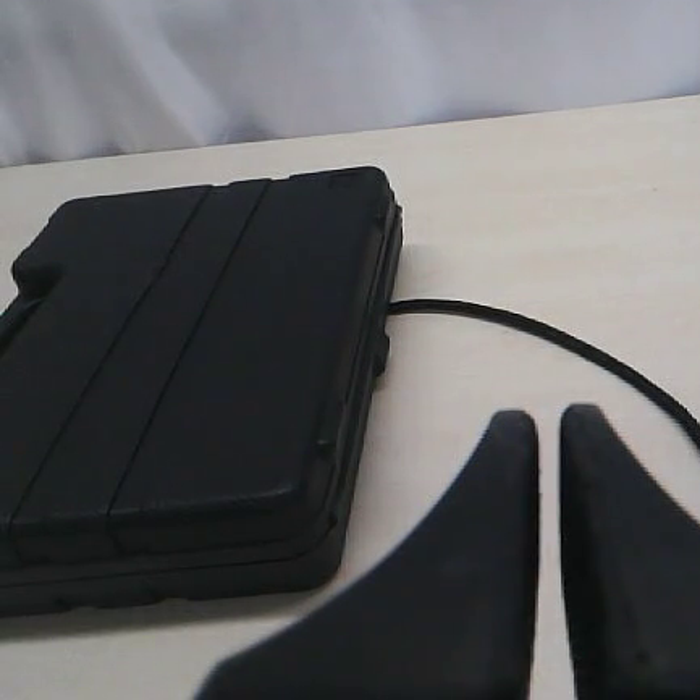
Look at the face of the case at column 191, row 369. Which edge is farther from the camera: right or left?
Left
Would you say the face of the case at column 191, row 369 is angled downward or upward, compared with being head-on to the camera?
Up
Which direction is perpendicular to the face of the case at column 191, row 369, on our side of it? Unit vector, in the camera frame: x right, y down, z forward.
x=-0.23, y=-0.77, z=-0.60
